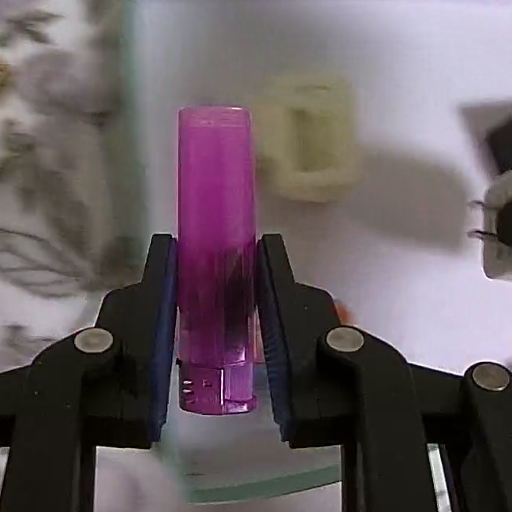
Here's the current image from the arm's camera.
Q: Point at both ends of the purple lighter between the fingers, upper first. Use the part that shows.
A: column 217, row 106 and column 211, row 414
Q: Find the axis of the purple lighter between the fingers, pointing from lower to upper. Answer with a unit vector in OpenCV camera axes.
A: (0.01, -1.00, -0.07)
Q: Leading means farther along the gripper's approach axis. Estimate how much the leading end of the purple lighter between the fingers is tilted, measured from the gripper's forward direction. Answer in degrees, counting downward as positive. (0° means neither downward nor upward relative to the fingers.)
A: -63
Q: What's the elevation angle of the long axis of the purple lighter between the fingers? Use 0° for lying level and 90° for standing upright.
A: 11 deg
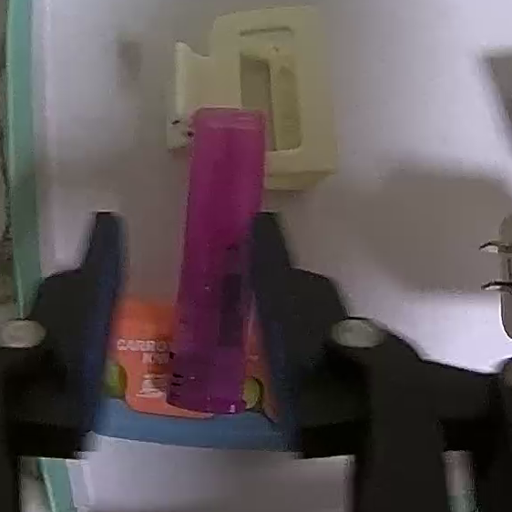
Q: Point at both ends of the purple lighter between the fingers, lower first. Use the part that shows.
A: column 197, row 413 and column 235, row 107
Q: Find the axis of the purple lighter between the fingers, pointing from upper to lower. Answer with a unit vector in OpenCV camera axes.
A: (-0.11, 0.99, -0.05)
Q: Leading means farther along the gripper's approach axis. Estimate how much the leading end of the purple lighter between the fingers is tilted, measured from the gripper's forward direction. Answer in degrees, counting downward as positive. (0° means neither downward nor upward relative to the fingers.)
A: -56
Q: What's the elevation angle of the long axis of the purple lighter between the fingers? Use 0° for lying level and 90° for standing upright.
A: 1 deg
